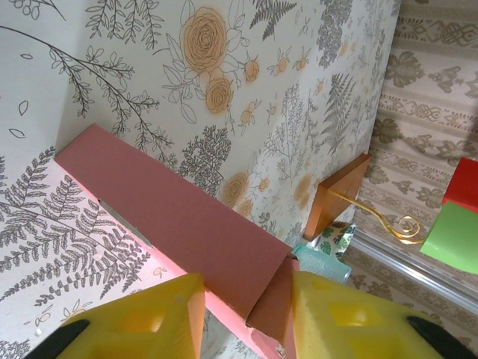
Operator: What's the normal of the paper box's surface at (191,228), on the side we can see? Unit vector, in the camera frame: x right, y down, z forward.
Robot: [-0.18, -0.55, -0.81]
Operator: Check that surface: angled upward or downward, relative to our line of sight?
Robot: Up.
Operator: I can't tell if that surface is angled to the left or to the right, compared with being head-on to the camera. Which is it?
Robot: Left.
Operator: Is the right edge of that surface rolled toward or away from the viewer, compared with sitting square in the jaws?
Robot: Toward.
